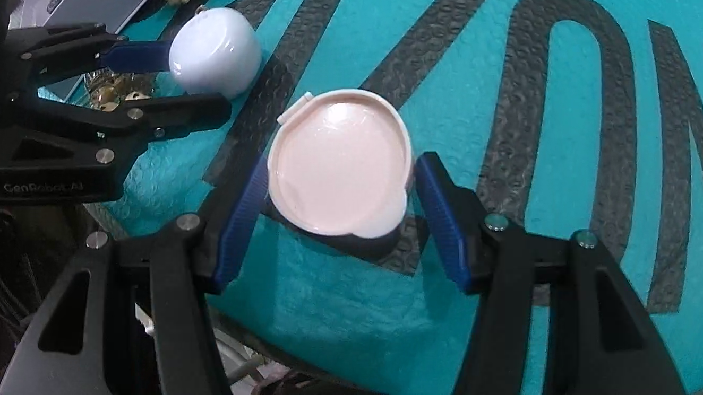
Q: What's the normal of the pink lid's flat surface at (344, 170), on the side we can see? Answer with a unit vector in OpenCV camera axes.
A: [-0.20, -0.09, -0.98]
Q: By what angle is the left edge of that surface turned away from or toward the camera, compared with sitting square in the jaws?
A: Away from the camera by 13°.
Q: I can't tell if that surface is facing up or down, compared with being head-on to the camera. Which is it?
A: Up.
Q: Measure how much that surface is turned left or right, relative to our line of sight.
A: Left by 13°.
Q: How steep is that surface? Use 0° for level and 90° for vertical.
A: 4°.
